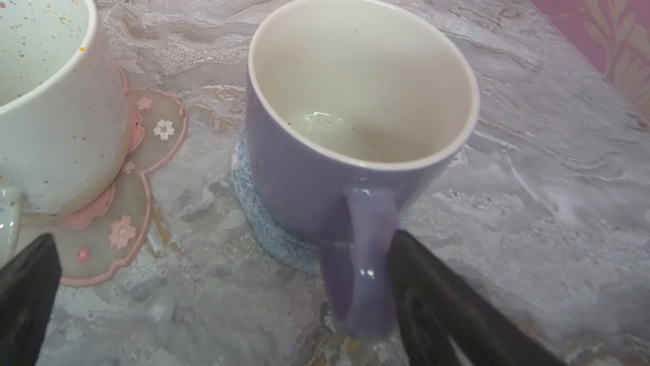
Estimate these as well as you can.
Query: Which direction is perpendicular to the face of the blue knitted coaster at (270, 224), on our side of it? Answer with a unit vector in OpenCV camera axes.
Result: x=0.13, y=-0.44, z=-0.89
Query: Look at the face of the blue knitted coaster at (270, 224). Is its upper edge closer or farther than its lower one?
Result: Farther.
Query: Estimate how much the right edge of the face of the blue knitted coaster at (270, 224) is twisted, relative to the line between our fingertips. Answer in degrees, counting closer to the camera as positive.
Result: 6
